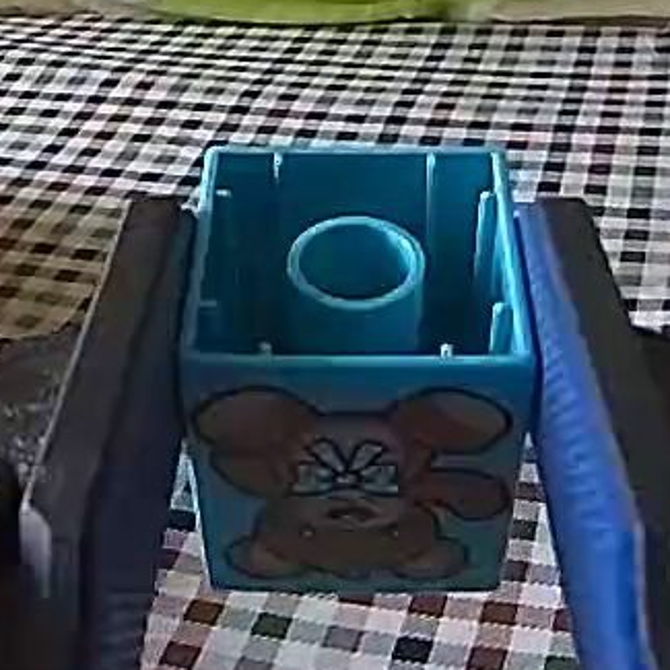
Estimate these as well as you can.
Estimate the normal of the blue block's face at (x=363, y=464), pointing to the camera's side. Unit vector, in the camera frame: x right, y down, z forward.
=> [-0.07, 0.69, -0.72]
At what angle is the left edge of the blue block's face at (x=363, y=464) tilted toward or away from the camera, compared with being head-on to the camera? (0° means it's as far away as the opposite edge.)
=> away by 4 degrees
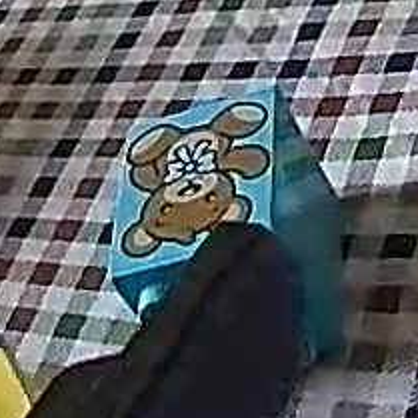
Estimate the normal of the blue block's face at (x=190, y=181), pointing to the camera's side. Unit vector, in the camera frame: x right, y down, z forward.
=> [-0.43, -0.65, -0.62]
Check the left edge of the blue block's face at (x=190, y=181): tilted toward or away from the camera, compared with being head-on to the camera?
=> away
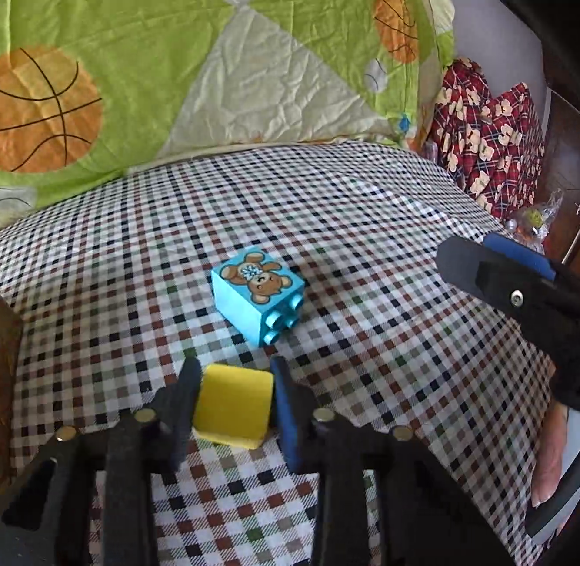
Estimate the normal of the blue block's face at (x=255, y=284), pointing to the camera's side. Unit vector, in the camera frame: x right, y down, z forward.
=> [0.13, -0.69, -0.71]
